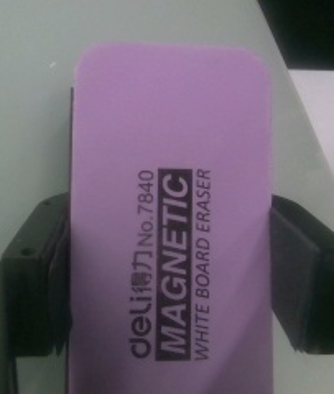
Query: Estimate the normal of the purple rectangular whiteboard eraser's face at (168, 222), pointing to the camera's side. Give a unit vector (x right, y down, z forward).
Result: x=0.17, y=-0.08, z=-0.98
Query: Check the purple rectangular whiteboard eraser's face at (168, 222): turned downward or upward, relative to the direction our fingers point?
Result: Upward
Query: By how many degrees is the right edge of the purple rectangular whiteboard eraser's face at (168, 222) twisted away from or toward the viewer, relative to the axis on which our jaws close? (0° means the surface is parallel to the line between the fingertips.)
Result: 4° away from the viewer
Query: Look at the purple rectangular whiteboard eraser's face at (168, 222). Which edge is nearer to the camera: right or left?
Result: The left edge
